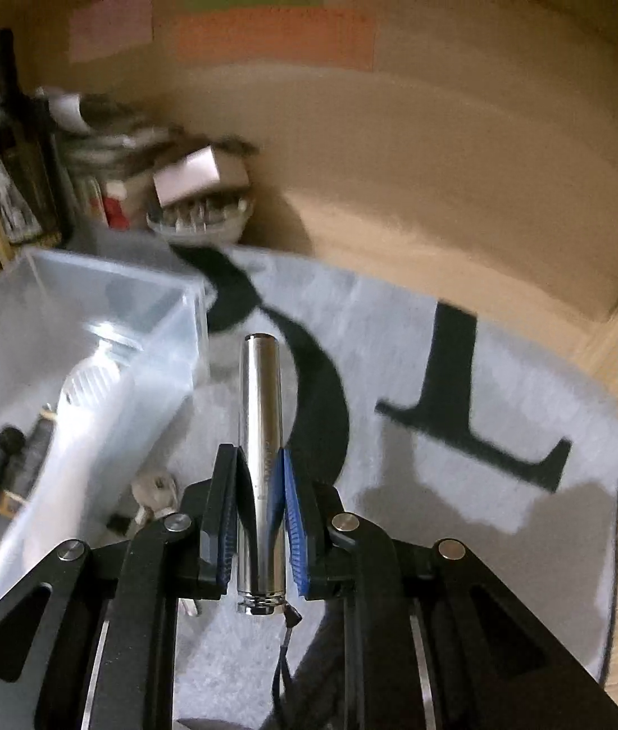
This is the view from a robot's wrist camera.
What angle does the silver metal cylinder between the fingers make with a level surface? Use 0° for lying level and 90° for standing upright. 11°
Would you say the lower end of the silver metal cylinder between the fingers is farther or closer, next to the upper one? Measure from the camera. closer
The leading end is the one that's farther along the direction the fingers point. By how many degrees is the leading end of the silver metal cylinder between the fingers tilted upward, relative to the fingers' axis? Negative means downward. 48
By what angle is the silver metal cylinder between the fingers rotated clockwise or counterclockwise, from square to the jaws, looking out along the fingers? 0°
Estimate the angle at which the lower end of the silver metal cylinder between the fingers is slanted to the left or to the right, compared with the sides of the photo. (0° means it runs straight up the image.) 0°
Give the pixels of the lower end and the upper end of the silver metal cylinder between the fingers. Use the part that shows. (262, 614) and (260, 333)
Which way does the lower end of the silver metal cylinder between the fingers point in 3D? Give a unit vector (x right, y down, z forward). [0.07, 0.88, -0.47]
